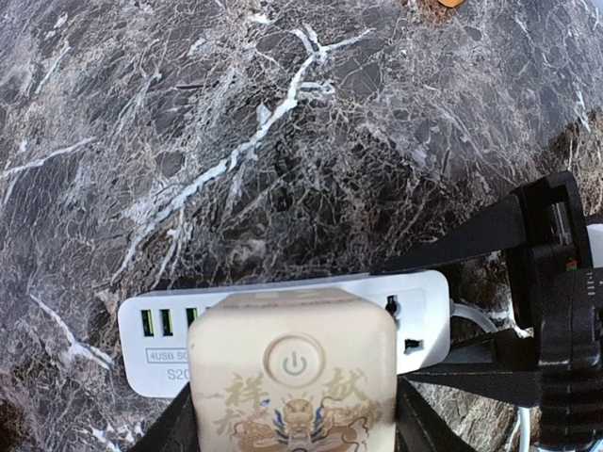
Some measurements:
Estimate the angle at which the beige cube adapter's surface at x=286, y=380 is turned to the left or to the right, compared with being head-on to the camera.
2 degrees right.
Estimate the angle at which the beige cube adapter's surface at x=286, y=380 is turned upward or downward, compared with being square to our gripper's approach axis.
31 degrees up.
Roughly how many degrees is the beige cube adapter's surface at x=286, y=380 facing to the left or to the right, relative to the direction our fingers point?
5 degrees right.
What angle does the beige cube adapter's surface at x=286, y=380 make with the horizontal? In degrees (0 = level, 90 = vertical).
2 degrees.
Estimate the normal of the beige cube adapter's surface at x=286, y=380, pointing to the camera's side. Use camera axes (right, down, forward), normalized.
[0.08, -0.14, -0.99]
